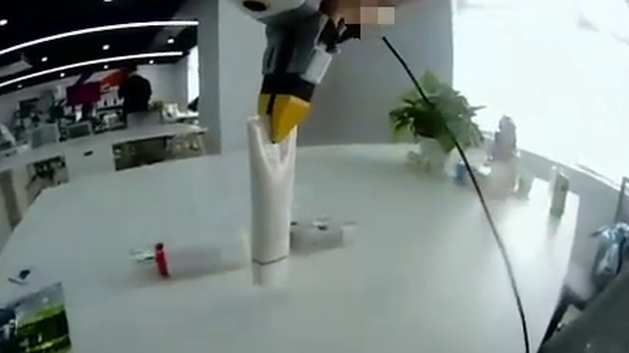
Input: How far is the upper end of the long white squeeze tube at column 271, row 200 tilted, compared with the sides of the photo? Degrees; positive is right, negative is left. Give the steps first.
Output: Ends: upper column 271, row 116; lower column 270, row 286
Result: 0
